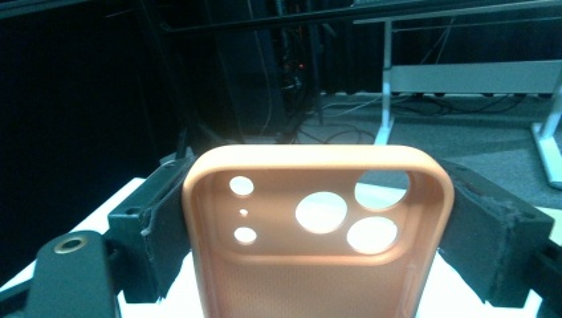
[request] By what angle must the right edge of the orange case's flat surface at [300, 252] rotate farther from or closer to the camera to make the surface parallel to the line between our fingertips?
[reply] Turn it 1° farther from the camera
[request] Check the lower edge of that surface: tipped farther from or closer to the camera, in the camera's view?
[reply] Farther
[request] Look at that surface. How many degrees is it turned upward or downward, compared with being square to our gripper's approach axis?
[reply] 3° down
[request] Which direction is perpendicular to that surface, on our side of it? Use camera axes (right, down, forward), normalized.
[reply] [-0.02, 0.36, -0.93]
